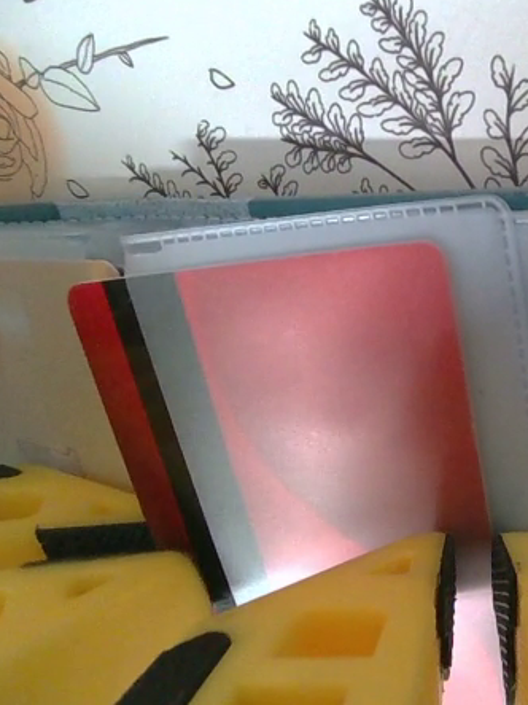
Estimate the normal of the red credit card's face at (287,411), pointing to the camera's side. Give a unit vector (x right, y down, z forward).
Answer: (-0.45, 0.40, -0.80)
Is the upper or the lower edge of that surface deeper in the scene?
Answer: the lower edge
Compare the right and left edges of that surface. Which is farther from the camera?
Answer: the left edge
